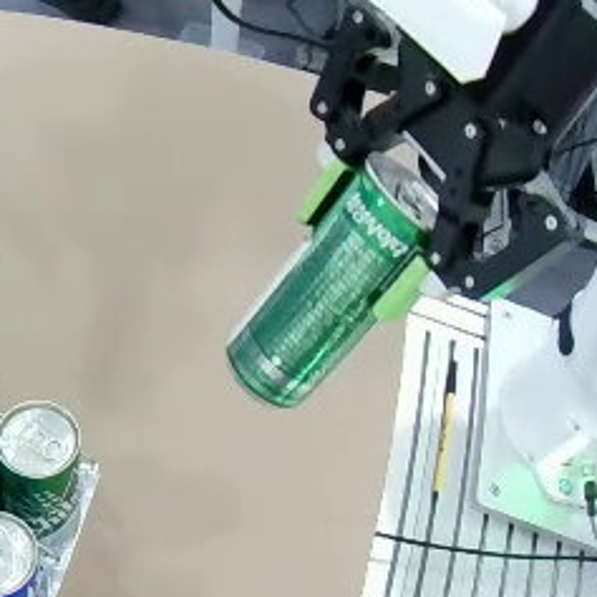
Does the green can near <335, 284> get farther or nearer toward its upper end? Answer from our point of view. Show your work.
Ends: upper <413, 175>; lower <251, 391>
Axis, lower to upper (right, down, forward): x=0.52, y=-0.67, z=-0.52
Result: nearer

